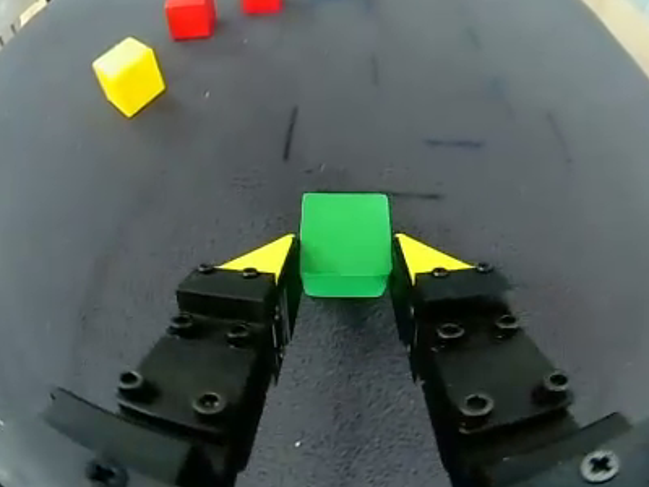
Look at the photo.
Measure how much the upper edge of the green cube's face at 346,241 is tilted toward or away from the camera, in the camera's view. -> 20 deg away
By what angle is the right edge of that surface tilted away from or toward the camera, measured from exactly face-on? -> 1 deg toward
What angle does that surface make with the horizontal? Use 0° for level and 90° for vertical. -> 5 deg
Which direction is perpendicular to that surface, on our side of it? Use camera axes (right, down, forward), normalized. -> [-0.07, -0.34, -0.94]
